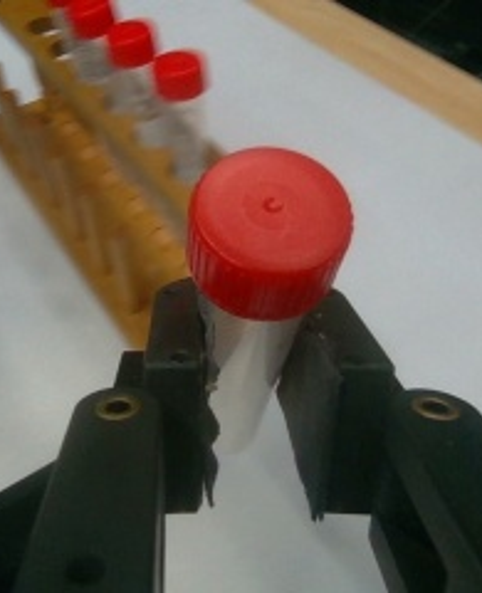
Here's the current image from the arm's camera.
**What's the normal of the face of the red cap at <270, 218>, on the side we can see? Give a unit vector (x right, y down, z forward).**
(0.13, -0.44, -0.89)

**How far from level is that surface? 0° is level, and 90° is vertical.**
11 degrees.

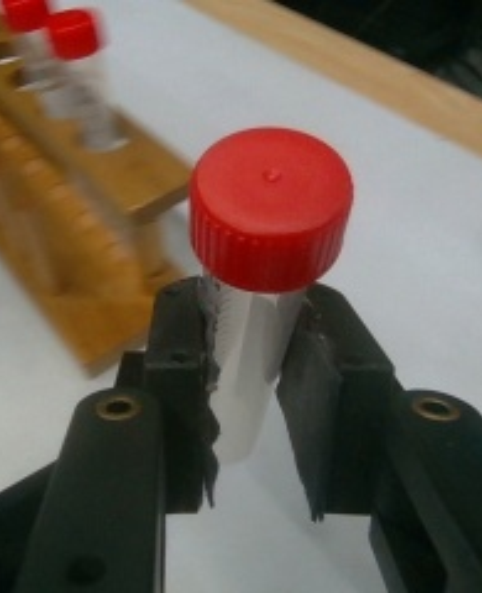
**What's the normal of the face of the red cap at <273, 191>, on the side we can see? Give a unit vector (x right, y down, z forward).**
(0.04, -0.52, -0.85)

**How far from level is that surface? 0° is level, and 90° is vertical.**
7 degrees.

